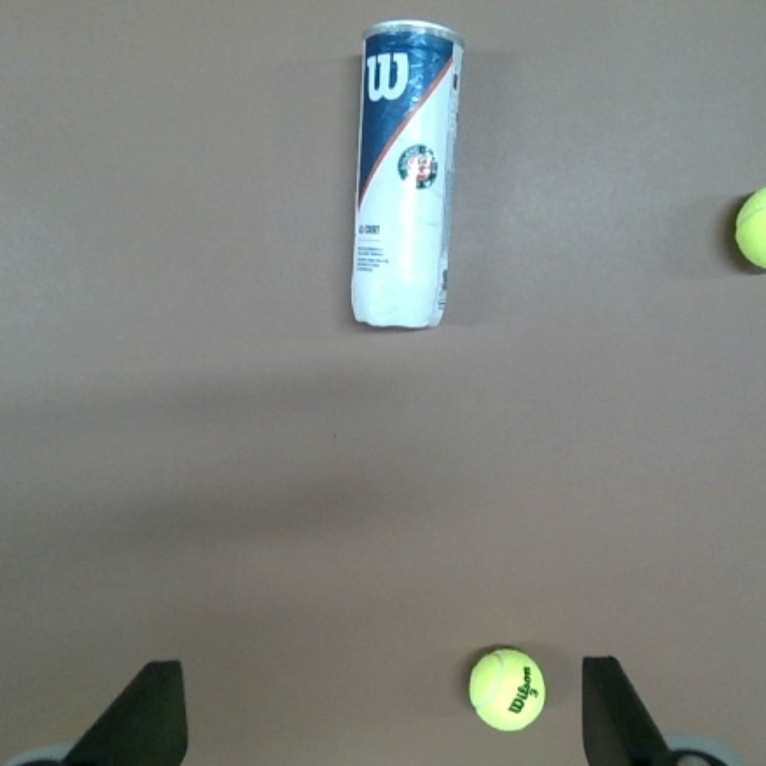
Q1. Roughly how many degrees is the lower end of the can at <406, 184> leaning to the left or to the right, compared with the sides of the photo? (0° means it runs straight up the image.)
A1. 3° left

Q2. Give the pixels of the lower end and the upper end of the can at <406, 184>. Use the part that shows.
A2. <398, 328> and <415, 21>

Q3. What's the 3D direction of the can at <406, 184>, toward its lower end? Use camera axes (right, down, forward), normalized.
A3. (-0.05, 0.98, 0.17)

